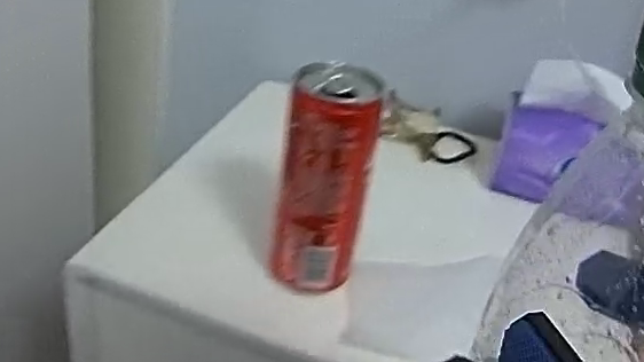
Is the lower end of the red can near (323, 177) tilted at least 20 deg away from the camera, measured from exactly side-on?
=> yep
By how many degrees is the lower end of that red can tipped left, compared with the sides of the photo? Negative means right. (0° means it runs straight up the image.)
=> 12
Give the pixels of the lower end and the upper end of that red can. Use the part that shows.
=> (298, 290) and (346, 64)
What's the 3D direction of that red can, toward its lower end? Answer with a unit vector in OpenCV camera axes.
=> (-0.18, 0.84, 0.50)
